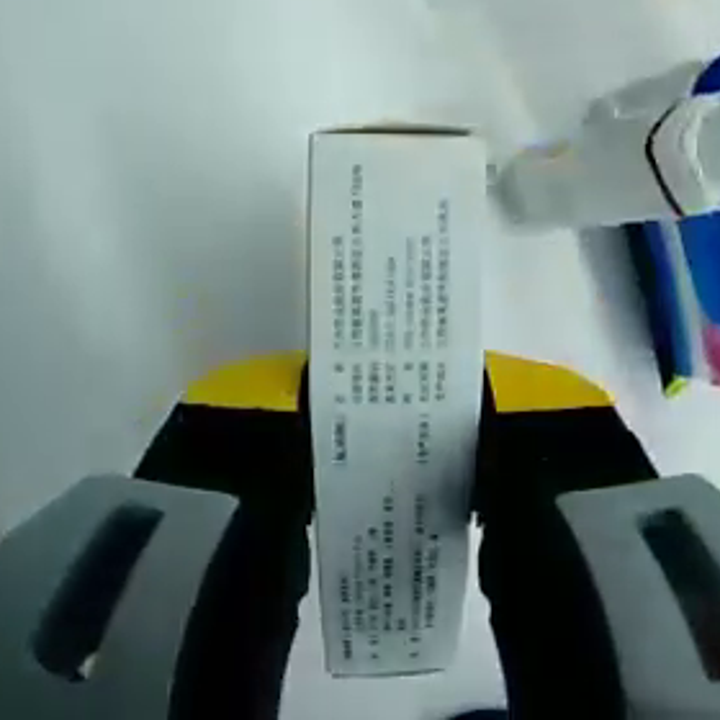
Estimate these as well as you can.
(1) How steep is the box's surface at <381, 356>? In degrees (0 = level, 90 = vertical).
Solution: 15°
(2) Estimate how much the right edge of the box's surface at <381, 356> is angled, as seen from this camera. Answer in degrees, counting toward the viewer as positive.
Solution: -3
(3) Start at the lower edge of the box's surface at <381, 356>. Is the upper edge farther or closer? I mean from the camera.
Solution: closer
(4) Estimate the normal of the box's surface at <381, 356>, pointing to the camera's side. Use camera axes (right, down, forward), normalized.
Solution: (0.02, 0.26, -0.97)
